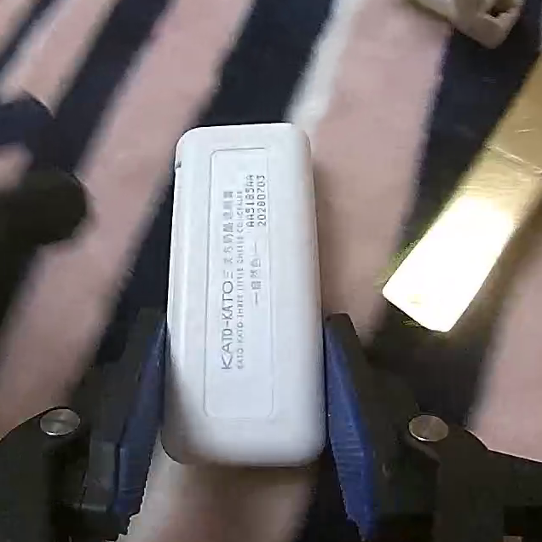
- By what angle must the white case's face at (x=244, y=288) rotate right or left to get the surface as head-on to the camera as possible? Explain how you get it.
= Normal (right, down, forward): x=-0.07, y=-0.35, z=-0.93
Result: Turn it right by 7 degrees
